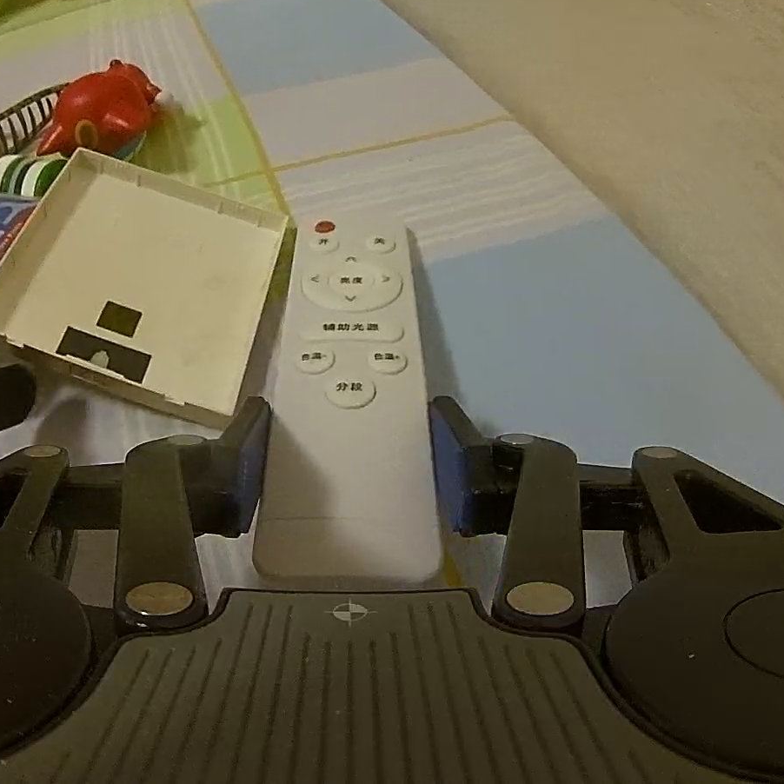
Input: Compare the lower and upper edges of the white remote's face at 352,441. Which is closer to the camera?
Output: The lower edge
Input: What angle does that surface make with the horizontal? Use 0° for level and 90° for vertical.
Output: 9 degrees
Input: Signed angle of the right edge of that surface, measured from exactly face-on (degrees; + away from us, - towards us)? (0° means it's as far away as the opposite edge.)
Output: 0
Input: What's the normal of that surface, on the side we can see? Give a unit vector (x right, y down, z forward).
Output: [0.04, -0.66, -0.75]
